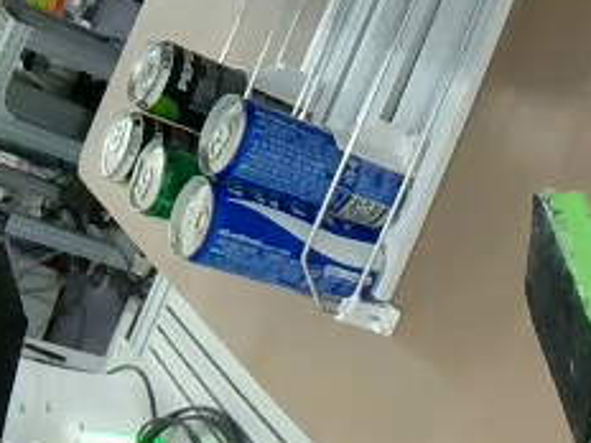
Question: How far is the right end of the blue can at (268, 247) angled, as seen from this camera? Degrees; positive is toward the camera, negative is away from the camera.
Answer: -30

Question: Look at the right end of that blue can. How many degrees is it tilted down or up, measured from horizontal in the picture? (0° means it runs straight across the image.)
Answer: Down by 16 deg.

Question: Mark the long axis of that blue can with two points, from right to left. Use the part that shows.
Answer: (366, 274) and (170, 217)

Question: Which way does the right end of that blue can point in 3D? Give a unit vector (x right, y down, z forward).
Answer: x=0.82, y=0.25, z=0.51

